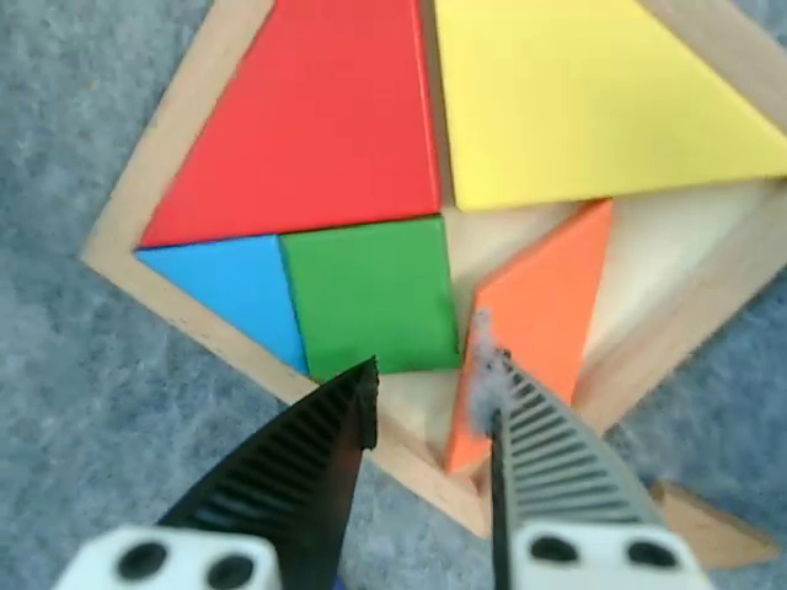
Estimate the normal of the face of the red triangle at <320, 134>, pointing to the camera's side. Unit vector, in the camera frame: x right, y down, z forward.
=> (-0.13, 0.31, -0.94)
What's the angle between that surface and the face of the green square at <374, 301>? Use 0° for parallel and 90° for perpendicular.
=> 1 degree
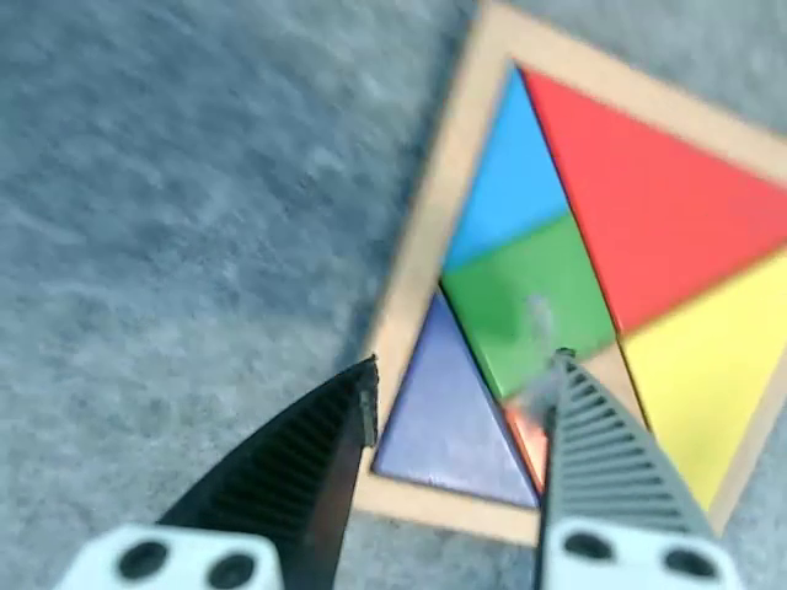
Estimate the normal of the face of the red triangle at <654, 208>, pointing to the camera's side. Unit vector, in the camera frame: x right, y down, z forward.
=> (0.25, 0.13, -0.96)
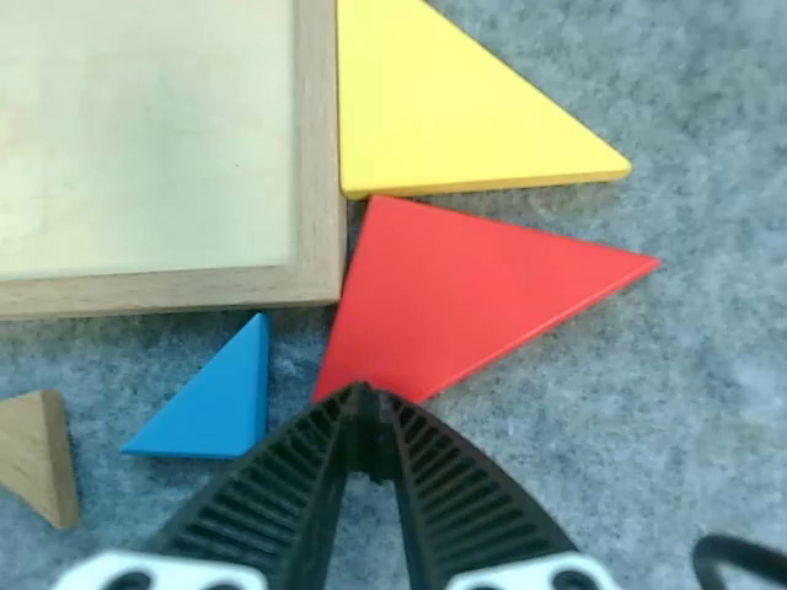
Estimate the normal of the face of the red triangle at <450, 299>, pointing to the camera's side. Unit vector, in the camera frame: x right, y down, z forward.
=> (-0.15, -0.15, -0.98)
